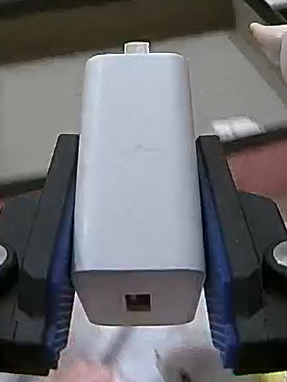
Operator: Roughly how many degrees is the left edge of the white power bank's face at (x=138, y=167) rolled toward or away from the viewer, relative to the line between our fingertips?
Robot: 2 degrees away from the viewer.
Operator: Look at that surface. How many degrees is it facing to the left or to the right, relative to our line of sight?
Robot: 2 degrees to the left.
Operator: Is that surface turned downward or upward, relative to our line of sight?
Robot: Upward.
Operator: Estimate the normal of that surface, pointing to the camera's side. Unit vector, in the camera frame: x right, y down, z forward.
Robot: [-0.01, -0.51, -0.86]
